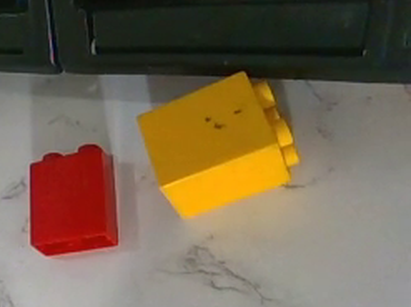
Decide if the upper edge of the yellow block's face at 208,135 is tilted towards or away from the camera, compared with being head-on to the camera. away from the camera
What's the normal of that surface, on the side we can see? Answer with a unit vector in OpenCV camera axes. x=-0.23, y=-0.41, z=-0.88
